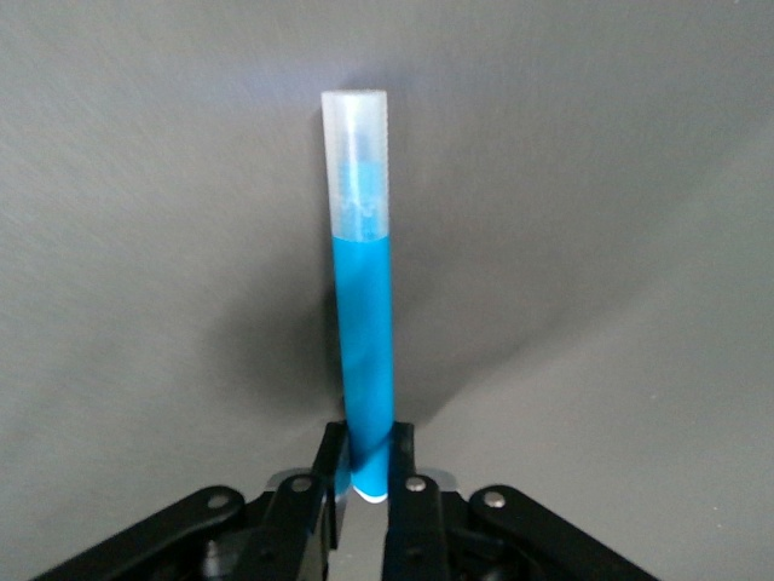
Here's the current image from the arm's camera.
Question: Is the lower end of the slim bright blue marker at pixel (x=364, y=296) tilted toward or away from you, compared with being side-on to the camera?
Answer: Away

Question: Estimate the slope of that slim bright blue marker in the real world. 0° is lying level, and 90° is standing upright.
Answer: 1 degree

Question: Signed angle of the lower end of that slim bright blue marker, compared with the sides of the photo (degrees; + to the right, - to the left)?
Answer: 2

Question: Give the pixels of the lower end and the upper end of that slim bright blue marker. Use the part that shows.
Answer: (x=372, y=502) and (x=356, y=91)

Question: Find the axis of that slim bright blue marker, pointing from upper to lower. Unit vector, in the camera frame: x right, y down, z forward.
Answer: [0.02, 0.90, 0.43]

